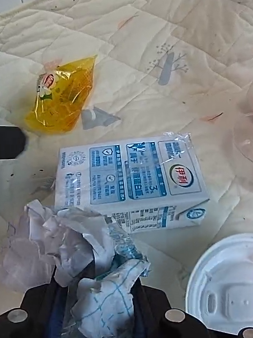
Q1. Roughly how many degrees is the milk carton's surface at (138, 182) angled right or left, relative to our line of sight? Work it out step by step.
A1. Normal (right, down, forward): [-0.07, -0.64, -0.76]
Result: Left by 2 degrees.

